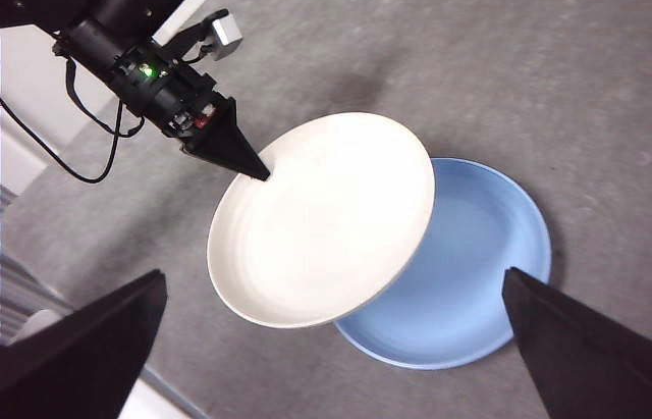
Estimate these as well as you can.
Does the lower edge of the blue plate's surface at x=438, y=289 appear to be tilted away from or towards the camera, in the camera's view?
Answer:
Towards the camera.
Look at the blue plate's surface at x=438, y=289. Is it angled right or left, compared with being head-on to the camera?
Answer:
Left.
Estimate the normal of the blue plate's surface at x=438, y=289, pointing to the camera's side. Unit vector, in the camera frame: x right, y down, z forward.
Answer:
x=-0.33, y=-0.52, z=-0.79
